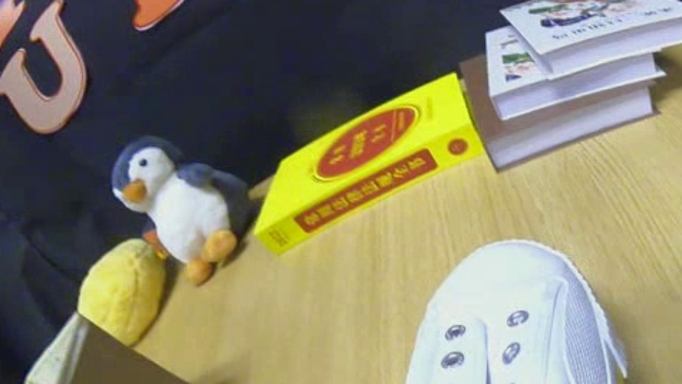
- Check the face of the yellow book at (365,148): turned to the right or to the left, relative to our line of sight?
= To the left
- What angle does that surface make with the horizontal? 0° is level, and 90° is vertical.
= 2 deg
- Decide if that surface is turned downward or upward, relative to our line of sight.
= Upward
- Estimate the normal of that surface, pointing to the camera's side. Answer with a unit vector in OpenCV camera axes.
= [-0.58, -0.70, -0.42]
